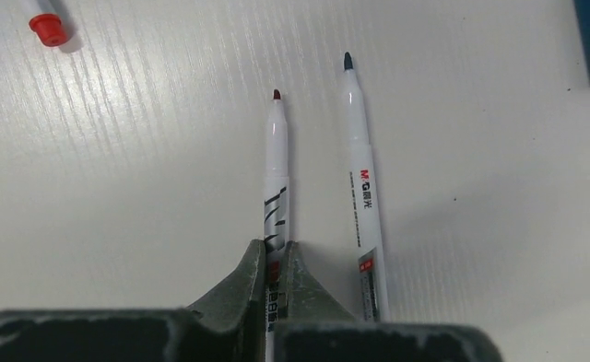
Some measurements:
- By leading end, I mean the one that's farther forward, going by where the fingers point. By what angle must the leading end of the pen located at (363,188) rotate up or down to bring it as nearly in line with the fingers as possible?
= turn it down by 50 deg
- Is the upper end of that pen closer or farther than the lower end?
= closer
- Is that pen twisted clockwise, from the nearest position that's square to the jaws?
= no
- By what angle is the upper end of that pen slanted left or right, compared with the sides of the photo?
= left by 6 deg
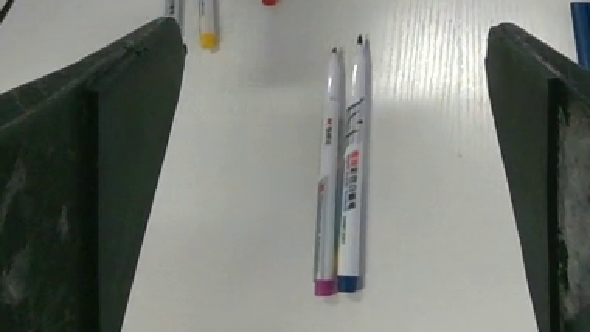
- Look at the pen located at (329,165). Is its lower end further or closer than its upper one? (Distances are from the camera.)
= closer
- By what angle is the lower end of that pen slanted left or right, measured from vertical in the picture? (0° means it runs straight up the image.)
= left by 3 deg
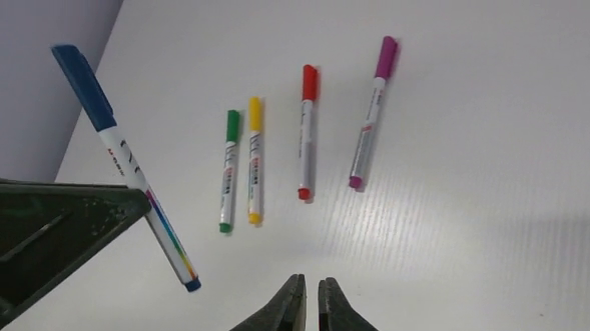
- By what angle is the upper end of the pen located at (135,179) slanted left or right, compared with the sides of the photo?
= left by 29 deg
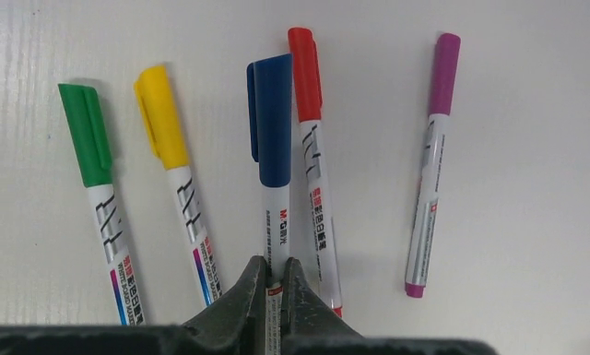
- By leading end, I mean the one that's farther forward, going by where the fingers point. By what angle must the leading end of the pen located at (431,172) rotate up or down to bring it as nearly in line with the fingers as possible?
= turn it down by 45 deg
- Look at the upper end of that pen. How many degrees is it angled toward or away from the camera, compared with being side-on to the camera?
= away by 6 deg
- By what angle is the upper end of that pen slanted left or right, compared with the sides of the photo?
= right by 8 deg
